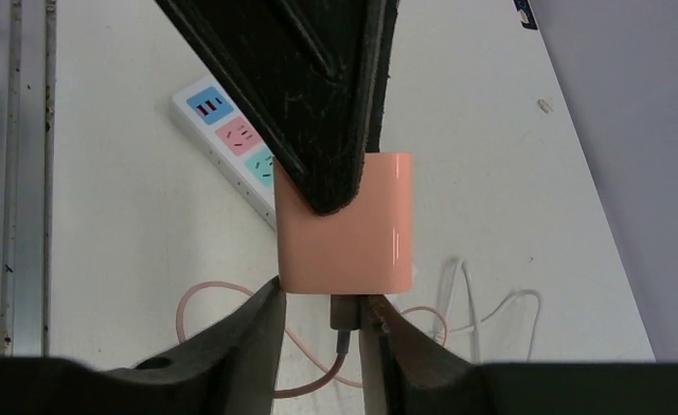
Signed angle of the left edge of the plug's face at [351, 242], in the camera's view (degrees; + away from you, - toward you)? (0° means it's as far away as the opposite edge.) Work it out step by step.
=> Normal (right, down, forward): (-0.01, 0.07, -1.00)
Result: -1
